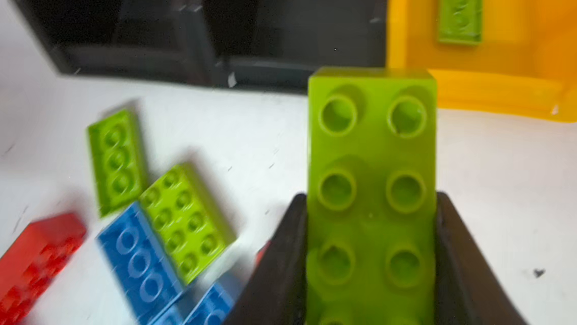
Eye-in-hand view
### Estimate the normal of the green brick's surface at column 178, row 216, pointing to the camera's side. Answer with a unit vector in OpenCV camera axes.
x=-0.29, y=0.07, z=-0.96

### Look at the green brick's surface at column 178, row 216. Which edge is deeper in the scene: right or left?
Left

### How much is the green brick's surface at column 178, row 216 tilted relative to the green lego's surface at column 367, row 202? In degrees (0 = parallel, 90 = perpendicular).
13 deg

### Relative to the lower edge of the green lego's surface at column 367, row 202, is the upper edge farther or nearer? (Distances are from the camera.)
Nearer

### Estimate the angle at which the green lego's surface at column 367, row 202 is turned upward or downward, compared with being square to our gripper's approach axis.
Up by 31 deg

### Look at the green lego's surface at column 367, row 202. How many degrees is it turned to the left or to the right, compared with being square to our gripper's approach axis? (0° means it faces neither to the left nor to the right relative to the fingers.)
Left by 3 deg

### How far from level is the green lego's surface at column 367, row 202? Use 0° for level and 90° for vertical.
13 deg

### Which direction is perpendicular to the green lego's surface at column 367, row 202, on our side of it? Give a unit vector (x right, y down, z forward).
x=-0.24, y=0.29, z=-0.93

